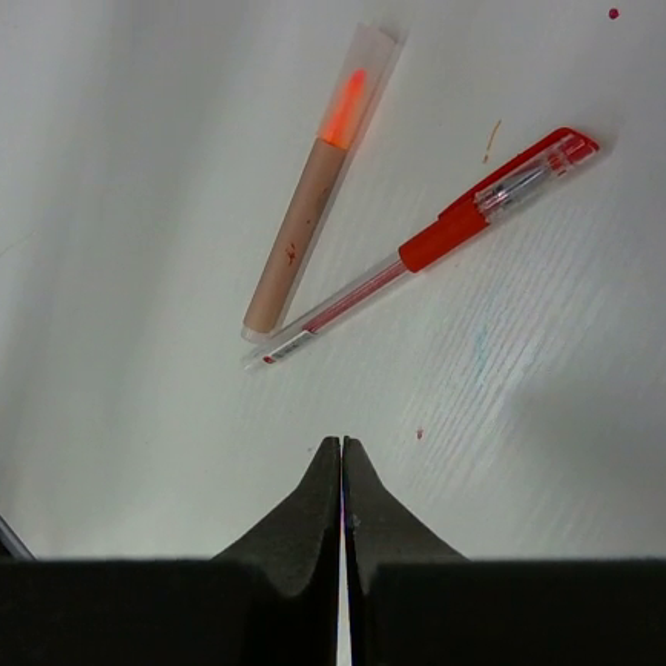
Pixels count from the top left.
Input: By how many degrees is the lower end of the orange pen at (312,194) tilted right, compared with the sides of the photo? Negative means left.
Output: -22
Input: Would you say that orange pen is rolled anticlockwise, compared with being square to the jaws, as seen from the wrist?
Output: no
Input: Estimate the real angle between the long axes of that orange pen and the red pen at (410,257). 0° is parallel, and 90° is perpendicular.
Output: 35°
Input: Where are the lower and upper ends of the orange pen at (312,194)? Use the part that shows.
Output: (253,341) and (379,30)
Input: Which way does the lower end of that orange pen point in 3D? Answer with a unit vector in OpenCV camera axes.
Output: x=-0.39, y=0.88, z=0.25
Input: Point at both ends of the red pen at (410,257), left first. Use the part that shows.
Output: (248,368) and (590,133)
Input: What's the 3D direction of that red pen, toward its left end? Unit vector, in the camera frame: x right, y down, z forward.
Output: x=-0.69, y=0.46, z=0.56
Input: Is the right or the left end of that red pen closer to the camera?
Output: the right end
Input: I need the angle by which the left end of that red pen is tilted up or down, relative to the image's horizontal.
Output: down by 34°
